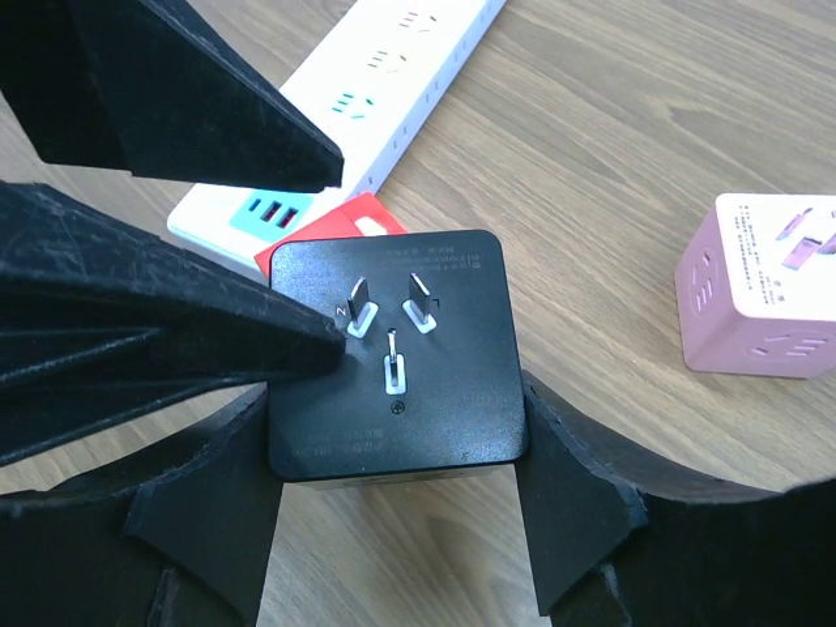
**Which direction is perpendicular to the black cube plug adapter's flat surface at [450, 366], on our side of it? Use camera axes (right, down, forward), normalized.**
[-0.01, -0.35, -0.94]

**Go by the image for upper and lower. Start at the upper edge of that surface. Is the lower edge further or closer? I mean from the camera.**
Closer

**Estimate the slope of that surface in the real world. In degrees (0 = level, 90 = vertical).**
8 degrees

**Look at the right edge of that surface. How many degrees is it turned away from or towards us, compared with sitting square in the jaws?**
Away from us by 1 degree

